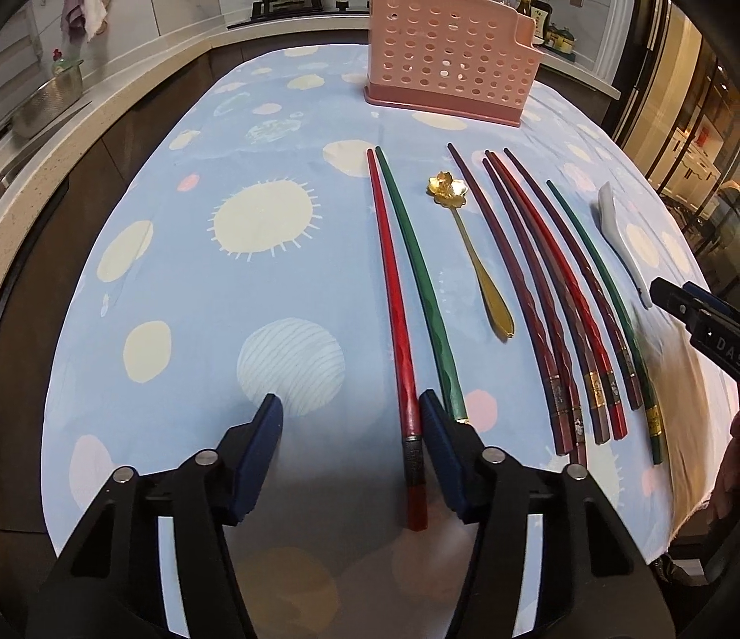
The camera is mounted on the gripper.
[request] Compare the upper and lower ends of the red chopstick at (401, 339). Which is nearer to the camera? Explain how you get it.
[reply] Ends: lower (418, 531); upper (369, 149)
Axis, upper to lower (right, down, forward): [0.08, 0.89, -0.45]
Result: the lower end
